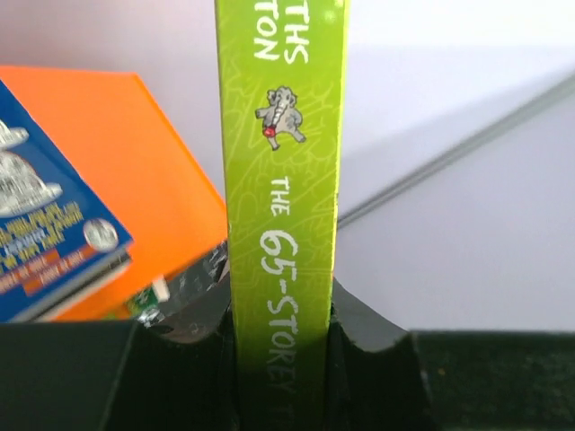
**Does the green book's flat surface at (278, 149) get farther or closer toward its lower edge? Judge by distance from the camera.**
farther

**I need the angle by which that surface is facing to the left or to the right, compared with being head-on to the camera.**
1° to the left

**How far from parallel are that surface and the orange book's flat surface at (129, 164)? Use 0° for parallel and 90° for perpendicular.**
71°

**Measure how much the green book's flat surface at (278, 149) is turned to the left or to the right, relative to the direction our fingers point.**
0°

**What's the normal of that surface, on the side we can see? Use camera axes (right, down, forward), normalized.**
(0.00, 0.33, -0.94)

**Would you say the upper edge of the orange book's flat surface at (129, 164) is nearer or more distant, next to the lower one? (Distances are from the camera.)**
more distant

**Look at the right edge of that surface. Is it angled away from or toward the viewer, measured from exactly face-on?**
away from the viewer

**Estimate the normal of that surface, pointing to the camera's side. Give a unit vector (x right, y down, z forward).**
(0.70, -0.49, -0.52)

